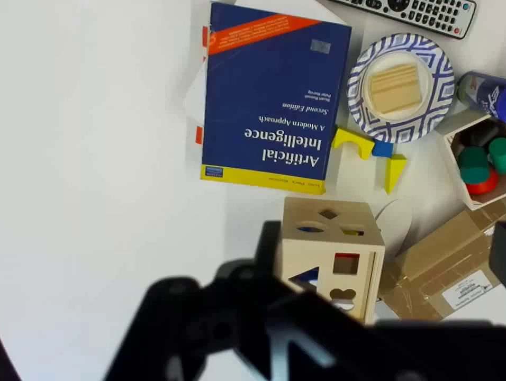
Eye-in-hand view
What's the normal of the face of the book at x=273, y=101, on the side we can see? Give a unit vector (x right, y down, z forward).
[-0.06, 0.39, -0.92]
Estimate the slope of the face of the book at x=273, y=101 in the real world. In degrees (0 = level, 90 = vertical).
3 deg.
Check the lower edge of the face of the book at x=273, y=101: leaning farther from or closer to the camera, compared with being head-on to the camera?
Farther from the camera.
